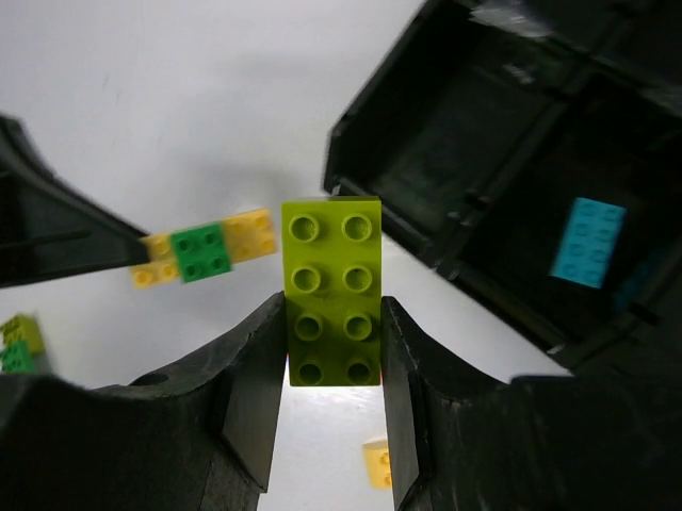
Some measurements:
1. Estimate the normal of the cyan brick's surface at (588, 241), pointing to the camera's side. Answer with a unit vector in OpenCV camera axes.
(-0.30, -0.11, -0.95)
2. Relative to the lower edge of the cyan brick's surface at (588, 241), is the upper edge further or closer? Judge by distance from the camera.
Further.
